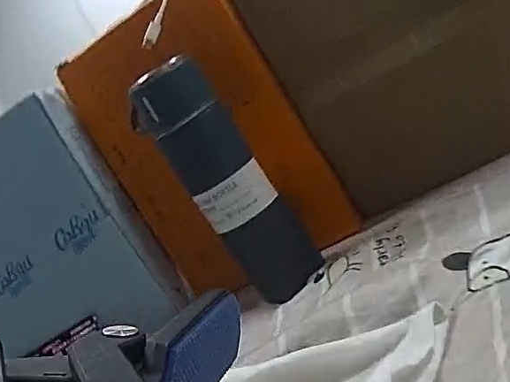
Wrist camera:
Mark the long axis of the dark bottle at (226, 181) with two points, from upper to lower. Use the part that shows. (151, 71) and (305, 288)
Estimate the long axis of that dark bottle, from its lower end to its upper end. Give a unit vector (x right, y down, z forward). x=-0.57, y=-0.80, z=-0.16
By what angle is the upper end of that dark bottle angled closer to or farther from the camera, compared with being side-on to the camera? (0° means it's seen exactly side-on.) closer by 7°
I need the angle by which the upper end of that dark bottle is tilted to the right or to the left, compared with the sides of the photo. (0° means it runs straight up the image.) left by 35°
